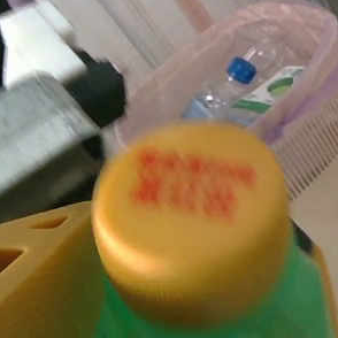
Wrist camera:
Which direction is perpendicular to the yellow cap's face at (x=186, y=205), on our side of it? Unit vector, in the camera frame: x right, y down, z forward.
[-0.20, -0.54, -0.82]
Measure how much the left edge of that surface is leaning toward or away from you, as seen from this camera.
12° away from me
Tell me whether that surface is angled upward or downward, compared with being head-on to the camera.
Upward
